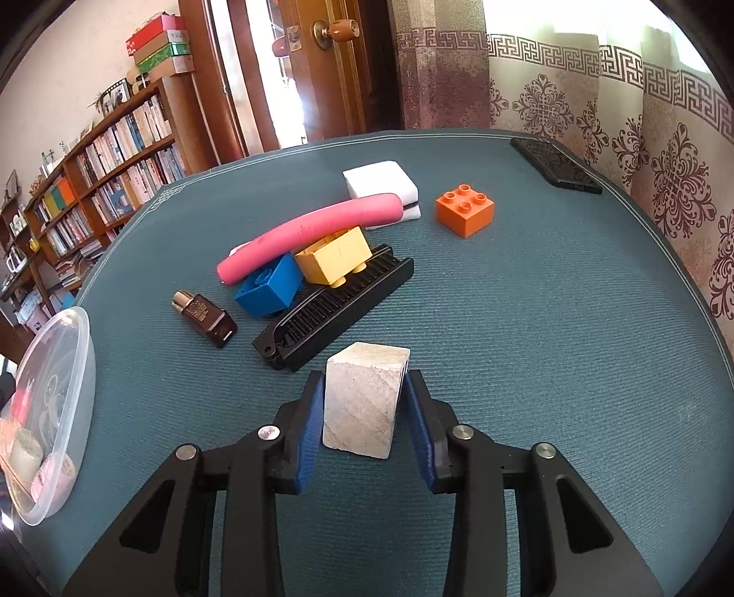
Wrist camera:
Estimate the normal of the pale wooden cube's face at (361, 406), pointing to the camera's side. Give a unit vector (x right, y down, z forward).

(-0.14, -0.13, -0.98)

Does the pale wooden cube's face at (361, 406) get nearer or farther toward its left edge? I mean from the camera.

farther

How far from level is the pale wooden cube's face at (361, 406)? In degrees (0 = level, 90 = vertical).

34°

